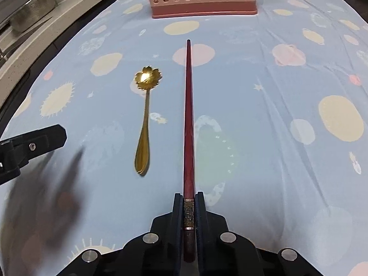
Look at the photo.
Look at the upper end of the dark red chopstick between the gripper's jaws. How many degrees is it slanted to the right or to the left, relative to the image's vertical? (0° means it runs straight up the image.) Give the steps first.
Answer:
Ends: upper <188, 39>; lower <189, 262>
Result: 0°
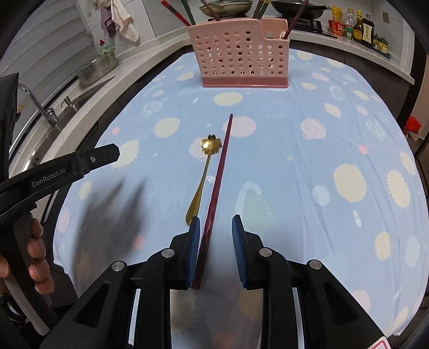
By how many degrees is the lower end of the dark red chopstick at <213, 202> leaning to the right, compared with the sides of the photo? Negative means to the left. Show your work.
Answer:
Ends: lower <195, 289>; upper <231, 113>
Result: -12
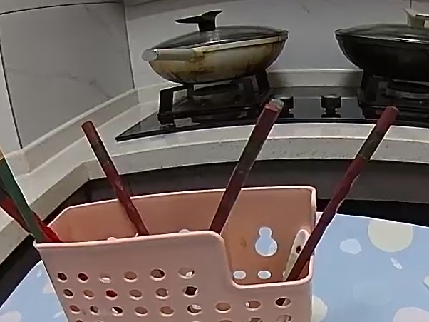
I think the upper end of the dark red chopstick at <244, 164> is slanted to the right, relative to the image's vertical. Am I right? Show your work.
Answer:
Ends: upper <277, 98>; lower <214, 231>
Result: yes
